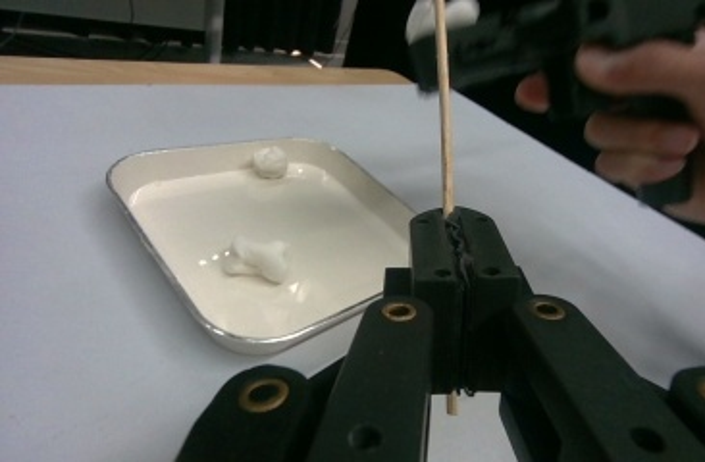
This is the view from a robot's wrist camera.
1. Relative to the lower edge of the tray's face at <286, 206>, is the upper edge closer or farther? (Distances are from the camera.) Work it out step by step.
Normal (right, down, forward): [0.24, -0.77, -0.60]
Result: farther
